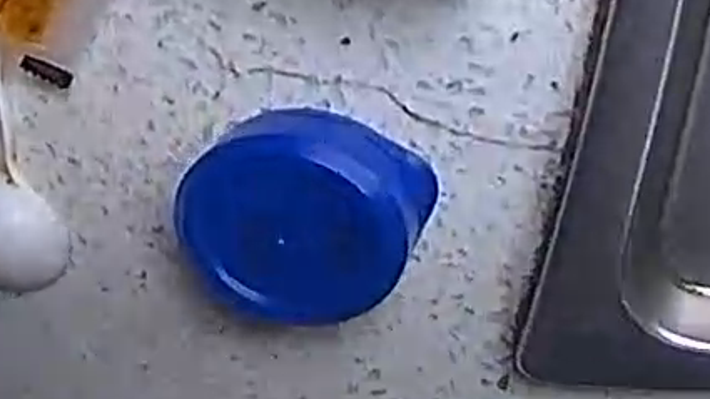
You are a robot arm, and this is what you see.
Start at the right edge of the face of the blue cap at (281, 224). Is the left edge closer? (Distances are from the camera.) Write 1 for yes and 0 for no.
0
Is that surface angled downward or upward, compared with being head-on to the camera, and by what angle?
26 deg down
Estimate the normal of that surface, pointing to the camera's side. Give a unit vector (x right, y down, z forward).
(-0.19, 0.41, -0.89)
